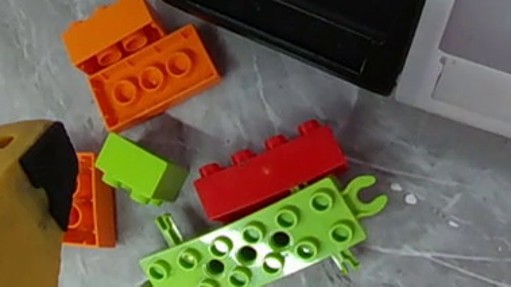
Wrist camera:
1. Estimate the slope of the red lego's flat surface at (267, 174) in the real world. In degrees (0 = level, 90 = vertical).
2 deg.
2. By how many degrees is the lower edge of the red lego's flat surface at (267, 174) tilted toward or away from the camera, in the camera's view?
6 deg toward the camera.
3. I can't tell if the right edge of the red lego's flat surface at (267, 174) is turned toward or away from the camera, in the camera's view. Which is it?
Toward the camera.
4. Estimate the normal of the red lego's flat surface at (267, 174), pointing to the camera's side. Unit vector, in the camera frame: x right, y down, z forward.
[-0.18, -0.17, -0.97]
